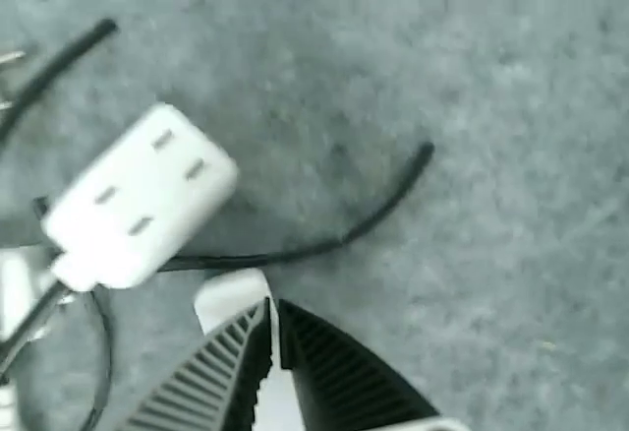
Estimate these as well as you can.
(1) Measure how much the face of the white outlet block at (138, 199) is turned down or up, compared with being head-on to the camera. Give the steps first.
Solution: Normal (right, down, forward): x=0.05, y=0.00, z=-1.00
Result: up by 2 degrees
